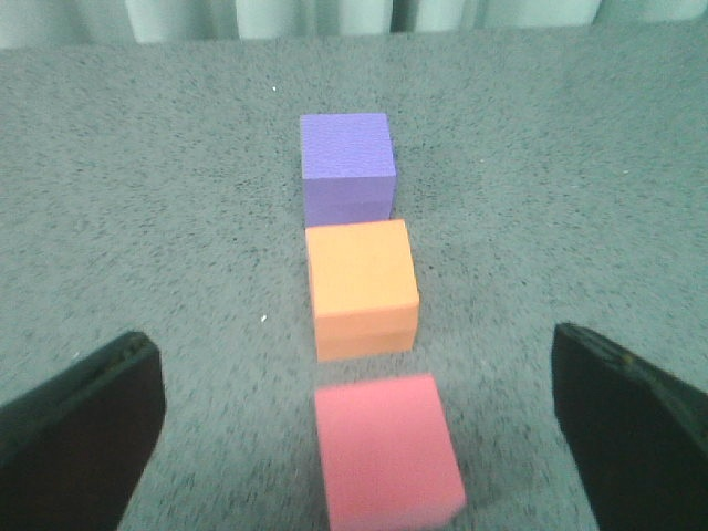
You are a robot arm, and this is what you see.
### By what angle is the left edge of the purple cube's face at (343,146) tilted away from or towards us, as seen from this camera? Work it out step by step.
Normal (right, down, forward): x=0.04, y=-0.54, z=-0.84
Result: 2 deg towards

